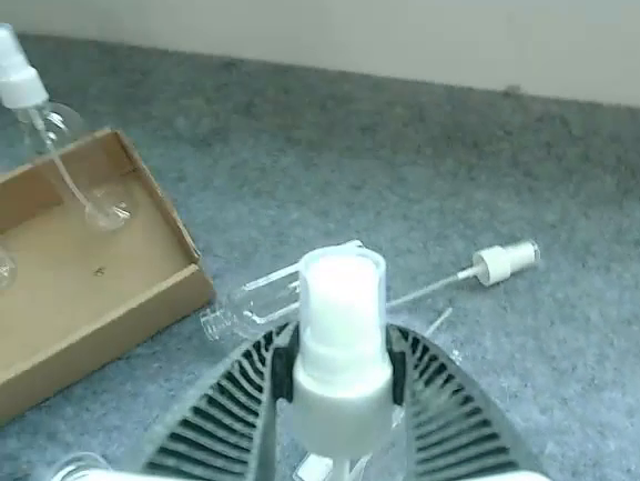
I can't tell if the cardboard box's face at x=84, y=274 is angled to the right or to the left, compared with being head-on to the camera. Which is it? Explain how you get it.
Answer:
Normal (right, down, forward): (-0.11, -0.54, -0.84)
Result: left
